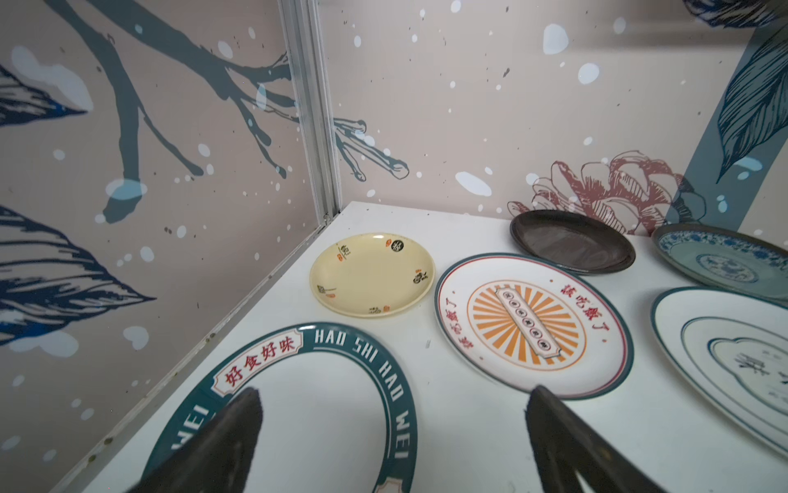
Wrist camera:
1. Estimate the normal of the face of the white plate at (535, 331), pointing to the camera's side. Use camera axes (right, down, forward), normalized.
x=-0.02, y=-0.83, z=-0.56
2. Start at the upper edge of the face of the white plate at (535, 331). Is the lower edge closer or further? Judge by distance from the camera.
Closer
